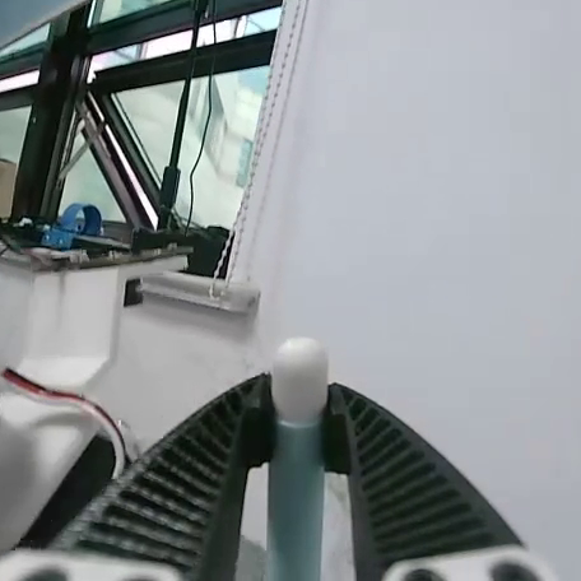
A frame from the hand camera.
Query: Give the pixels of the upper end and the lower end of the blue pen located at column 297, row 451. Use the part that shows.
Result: column 302, row 338 and column 290, row 580
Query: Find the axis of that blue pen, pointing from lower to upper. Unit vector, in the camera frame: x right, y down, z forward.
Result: [0.04, -0.96, -0.27]
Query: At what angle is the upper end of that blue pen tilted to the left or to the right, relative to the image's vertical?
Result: 3 degrees to the right
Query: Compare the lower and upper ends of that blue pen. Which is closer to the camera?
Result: the upper end
